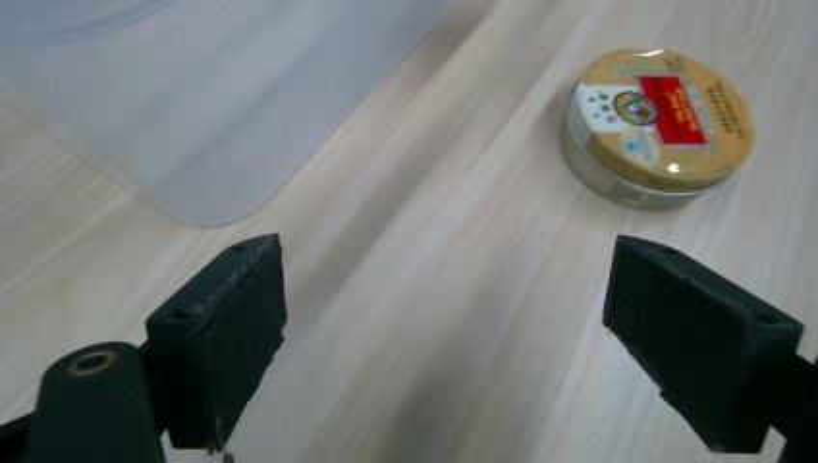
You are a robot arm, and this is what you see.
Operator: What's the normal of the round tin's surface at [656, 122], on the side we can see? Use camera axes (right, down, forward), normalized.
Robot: [0.03, -0.44, -0.90]
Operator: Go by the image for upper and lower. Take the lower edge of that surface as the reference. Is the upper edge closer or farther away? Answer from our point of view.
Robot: farther away
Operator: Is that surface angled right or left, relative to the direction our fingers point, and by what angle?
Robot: 3° right
